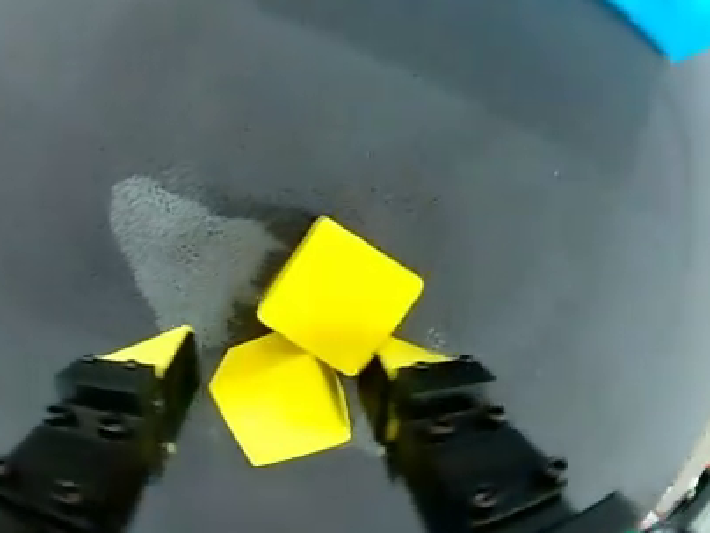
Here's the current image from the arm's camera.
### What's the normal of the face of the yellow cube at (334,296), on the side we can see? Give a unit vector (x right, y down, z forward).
[0.14, 0.14, -0.98]

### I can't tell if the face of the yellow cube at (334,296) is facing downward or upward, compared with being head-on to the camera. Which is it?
downward

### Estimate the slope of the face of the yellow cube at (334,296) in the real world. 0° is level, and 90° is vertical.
1°

